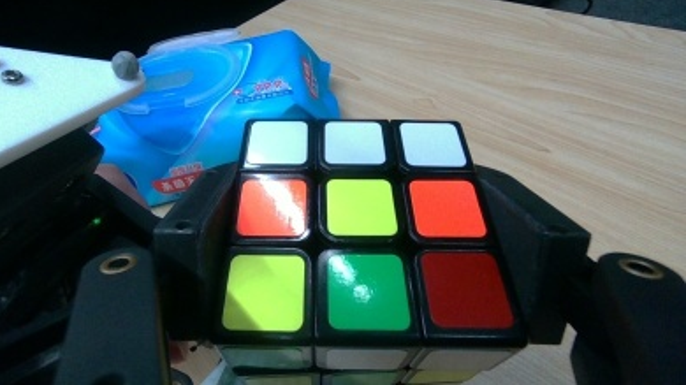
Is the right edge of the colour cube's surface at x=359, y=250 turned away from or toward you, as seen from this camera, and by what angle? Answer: 6 degrees away.
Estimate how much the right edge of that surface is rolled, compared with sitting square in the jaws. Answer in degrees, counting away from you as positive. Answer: -1
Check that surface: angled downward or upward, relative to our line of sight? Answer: Up.
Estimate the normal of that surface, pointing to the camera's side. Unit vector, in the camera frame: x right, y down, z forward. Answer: [0.05, -0.59, -0.80]
